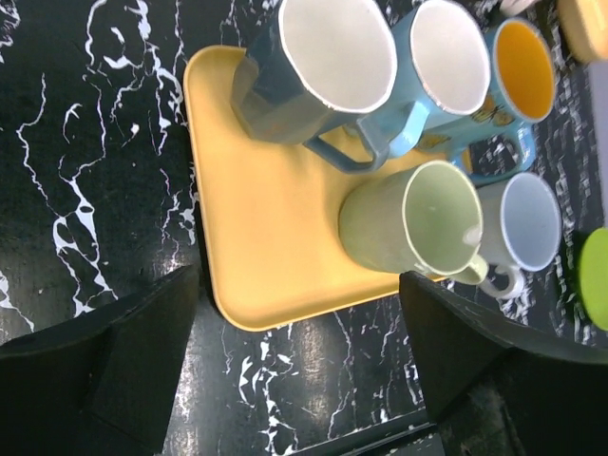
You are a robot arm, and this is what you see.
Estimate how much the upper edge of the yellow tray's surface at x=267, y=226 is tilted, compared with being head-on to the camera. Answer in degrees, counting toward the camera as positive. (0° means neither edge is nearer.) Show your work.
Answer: Normal (right, down, forward): x=0.48, y=-0.09, z=-0.87
Result: -6
